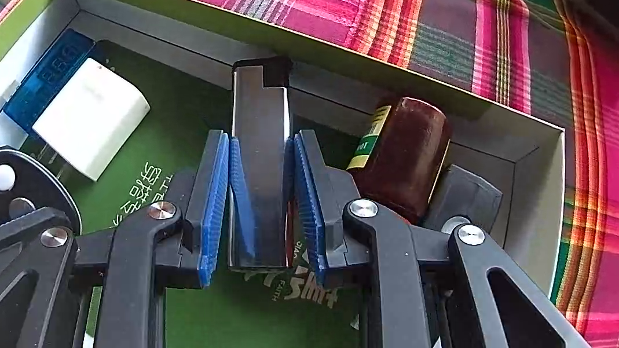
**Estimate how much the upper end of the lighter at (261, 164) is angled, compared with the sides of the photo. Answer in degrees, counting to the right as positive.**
-1

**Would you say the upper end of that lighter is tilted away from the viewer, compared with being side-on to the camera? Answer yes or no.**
yes

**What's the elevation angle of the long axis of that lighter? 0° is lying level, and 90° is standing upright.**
6°

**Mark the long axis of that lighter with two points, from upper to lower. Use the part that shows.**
(259, 56) and (262, 270)

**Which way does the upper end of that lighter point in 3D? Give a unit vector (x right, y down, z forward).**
[-0.06, -0.98, 0.18]

